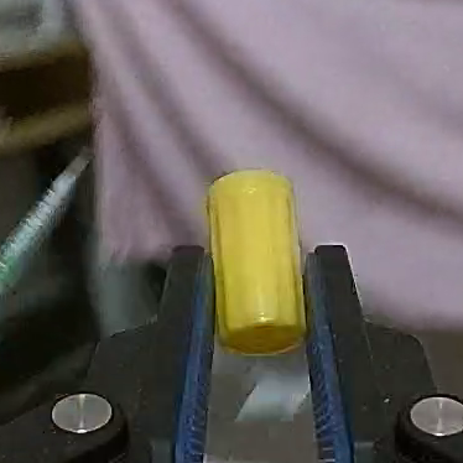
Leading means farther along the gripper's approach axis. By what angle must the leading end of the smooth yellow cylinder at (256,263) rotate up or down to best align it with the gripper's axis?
turn it 28 deg down

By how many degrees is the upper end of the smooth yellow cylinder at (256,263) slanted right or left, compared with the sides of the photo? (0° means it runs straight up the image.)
6 deg left

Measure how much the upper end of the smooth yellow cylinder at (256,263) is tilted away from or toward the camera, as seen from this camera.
33 deg away from the camera

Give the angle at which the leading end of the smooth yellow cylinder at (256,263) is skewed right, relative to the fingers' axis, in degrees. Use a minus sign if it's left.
-5

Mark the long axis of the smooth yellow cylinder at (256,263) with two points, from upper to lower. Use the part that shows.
(245,170) and (266,356)

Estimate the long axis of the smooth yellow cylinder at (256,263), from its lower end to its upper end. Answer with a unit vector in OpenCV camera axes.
(-0.07, -0.82, 0.57)

